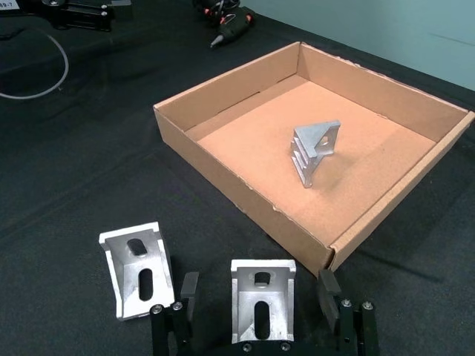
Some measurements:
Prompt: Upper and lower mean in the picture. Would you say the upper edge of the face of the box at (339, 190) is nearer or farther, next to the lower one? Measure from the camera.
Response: Farther

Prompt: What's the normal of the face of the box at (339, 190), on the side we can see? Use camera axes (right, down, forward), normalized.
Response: x=-0.01, y=-0.67, z=-0.74

